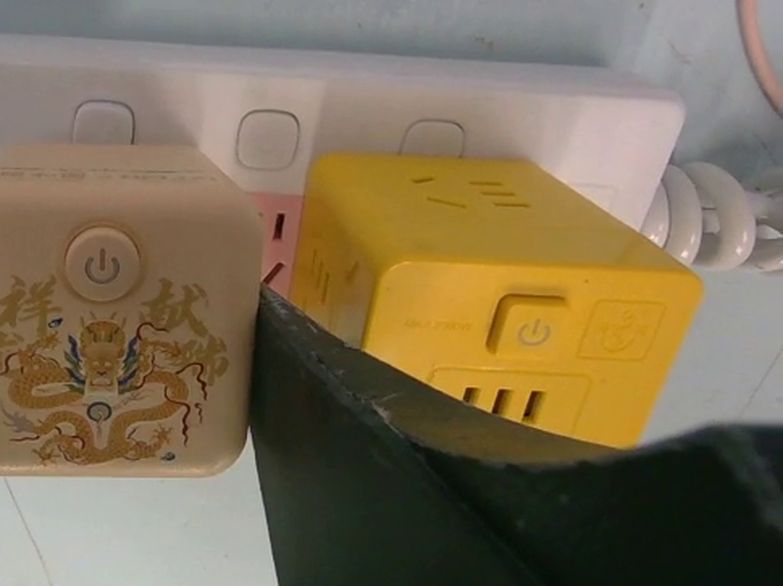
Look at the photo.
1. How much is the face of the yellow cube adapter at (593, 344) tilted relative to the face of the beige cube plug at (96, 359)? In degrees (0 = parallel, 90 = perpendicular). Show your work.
Normal (right, down, forward): [0.30, 0.48, -0.83]
Other normal: [0.41, 0.33, -0.85]
Result: 10 degrees
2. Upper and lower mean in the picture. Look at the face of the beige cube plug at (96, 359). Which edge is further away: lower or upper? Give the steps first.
Normal (right, down, forward): [0.41, 0.33, -0.85]
Result: lower
